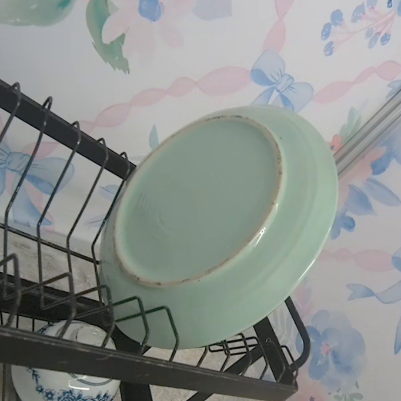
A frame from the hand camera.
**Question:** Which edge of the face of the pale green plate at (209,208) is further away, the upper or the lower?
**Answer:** the upper edge

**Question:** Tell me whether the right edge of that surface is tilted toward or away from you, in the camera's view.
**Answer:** toward me

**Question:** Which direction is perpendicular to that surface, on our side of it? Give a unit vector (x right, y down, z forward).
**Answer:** [-0.46, -0.57, -0.68]

